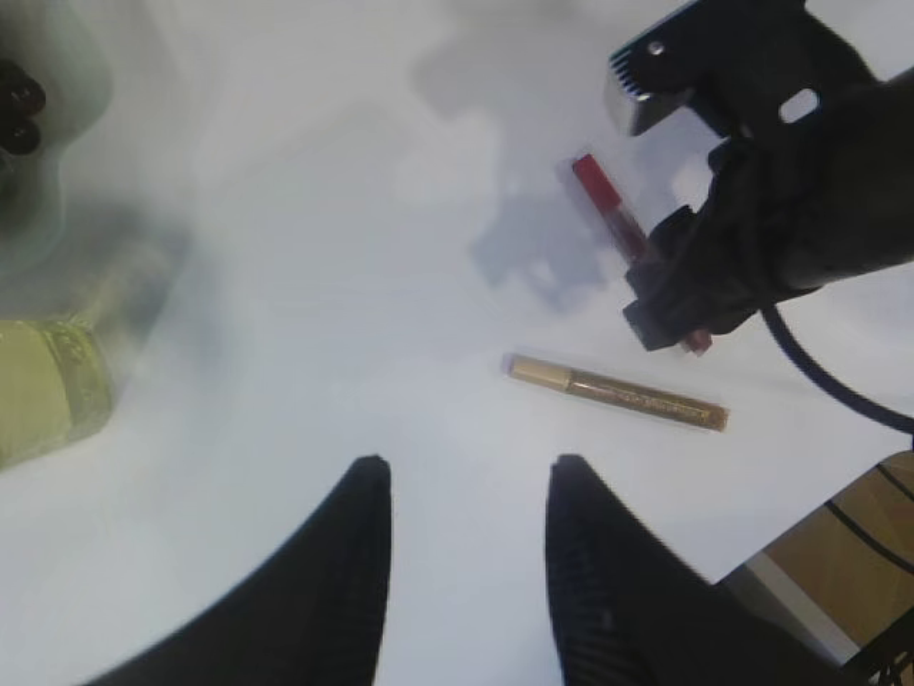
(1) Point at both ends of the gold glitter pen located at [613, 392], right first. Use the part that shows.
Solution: [726, 421] and [509, 365]
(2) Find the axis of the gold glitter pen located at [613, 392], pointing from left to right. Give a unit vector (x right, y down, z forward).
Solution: [0.96, 0.25, 0.14]
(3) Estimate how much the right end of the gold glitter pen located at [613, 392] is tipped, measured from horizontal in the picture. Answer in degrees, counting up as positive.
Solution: -14
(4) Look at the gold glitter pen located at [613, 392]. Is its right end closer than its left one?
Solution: nope
